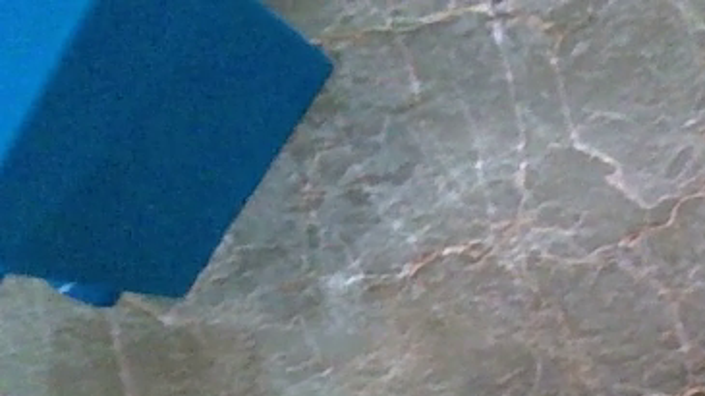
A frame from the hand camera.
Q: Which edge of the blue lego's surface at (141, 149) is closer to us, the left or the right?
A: left
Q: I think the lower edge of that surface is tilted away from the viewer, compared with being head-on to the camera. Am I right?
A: yes
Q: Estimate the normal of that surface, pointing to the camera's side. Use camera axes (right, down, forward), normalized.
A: x=0.67, y=0.54, z=-0.50
